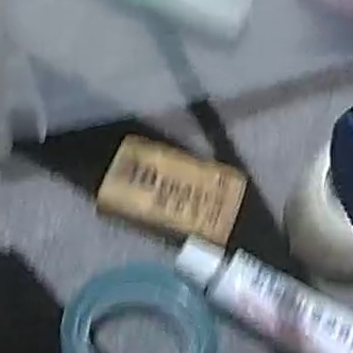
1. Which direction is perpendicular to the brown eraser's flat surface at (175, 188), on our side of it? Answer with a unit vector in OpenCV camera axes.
[0.13, -0.52, -0.84]
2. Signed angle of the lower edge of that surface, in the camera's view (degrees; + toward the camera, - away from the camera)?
30
